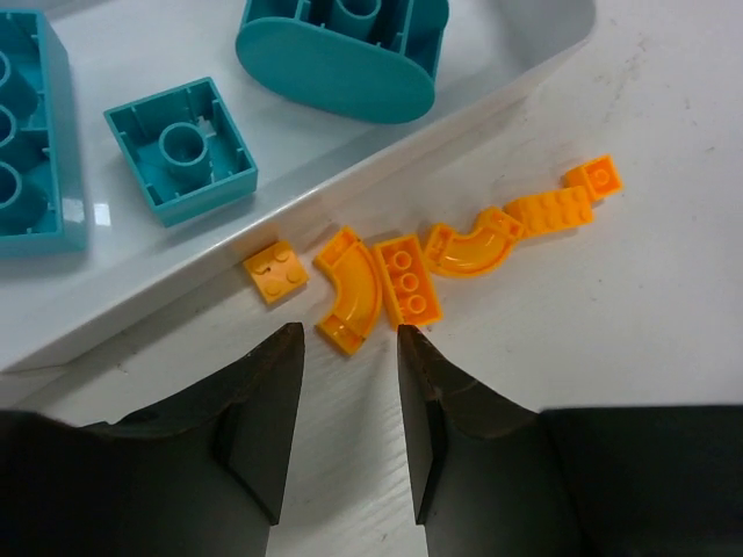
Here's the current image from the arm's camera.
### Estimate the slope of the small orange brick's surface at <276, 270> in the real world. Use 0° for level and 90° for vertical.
3 deg

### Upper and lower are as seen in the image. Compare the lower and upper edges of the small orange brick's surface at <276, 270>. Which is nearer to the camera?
Lower

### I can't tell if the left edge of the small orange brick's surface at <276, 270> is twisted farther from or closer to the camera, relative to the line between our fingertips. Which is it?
Closer

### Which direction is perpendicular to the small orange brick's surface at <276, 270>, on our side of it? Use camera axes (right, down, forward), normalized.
x=0.25, y=-0.16, z=-0.96

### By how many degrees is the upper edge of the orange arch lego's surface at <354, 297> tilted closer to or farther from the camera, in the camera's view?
Farther by 5 deg

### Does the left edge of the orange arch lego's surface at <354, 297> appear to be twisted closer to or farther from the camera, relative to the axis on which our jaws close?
Closer

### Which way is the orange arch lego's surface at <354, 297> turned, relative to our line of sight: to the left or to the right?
Right

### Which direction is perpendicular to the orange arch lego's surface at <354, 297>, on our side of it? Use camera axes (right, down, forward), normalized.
x=0.21, y=-0.13, z=-0.97

